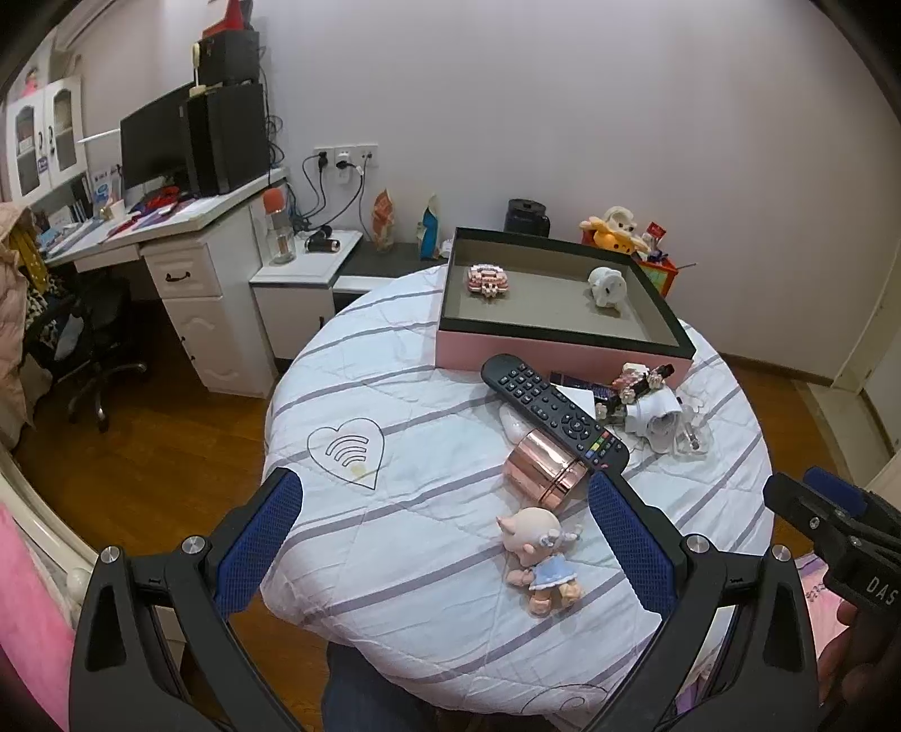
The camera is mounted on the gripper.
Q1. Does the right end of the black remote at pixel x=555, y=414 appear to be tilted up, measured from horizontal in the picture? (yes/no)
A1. no

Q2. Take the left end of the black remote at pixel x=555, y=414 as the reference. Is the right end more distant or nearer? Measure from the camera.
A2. nearer

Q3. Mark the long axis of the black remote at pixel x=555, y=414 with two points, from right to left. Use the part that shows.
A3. x=623, y=471 and x=486, y=359

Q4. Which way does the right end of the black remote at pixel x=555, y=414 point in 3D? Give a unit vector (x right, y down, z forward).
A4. (0.67, 0.57, -0.47)

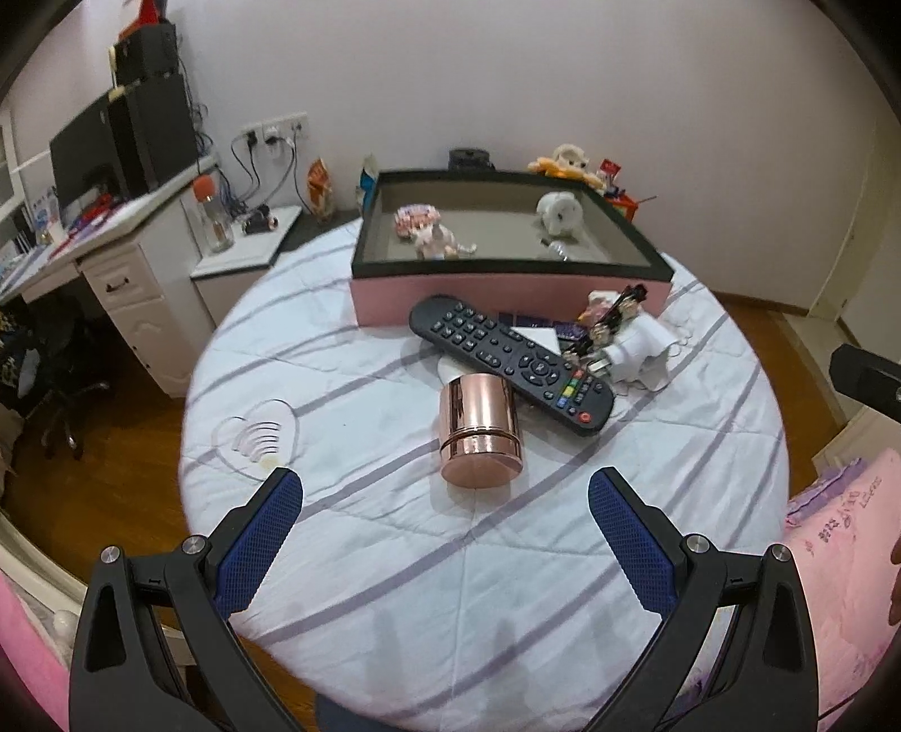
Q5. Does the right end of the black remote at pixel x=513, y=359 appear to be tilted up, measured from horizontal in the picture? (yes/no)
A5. no

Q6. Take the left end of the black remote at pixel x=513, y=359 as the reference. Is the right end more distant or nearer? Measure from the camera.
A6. nearer

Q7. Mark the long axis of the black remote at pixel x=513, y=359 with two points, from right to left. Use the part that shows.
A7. x=607, y=418 and x=416, y=302

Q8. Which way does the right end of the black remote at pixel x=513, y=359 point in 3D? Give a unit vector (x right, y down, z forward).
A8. (0.79, 0.51, -0.35)

